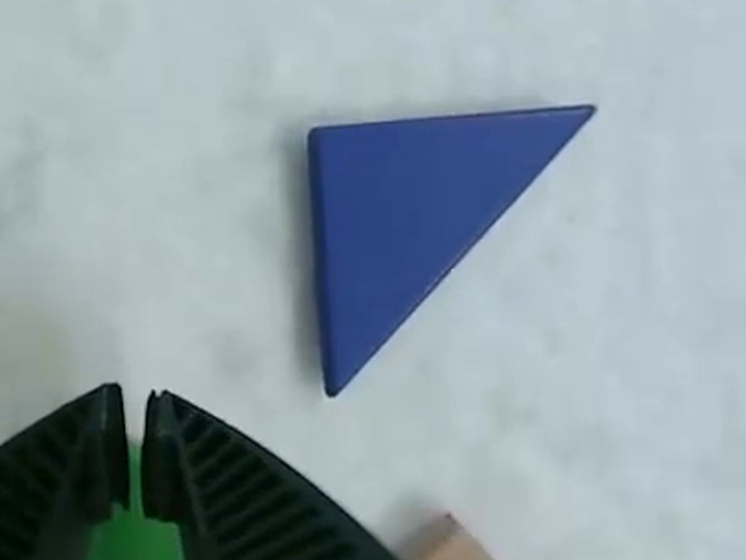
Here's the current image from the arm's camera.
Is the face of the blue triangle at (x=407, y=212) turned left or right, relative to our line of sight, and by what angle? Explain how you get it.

Normal (right, down, forward): [0.16, 0.03, -0.99]
Result: 12 deg right

